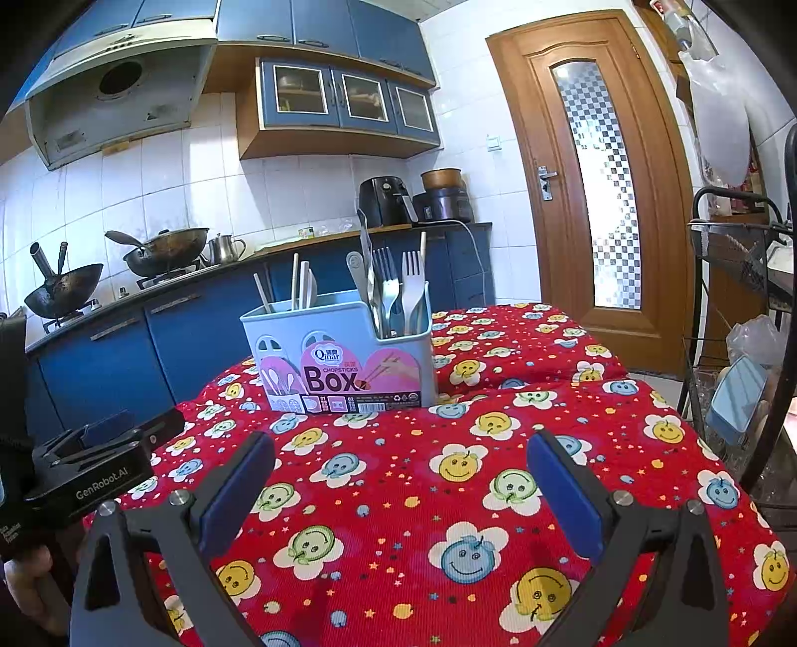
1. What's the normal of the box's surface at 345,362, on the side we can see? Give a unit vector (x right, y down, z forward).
[-0.12, 0.31, -0.94]
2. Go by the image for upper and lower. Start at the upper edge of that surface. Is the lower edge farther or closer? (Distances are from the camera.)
Farther.
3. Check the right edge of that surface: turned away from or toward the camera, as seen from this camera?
Toward.
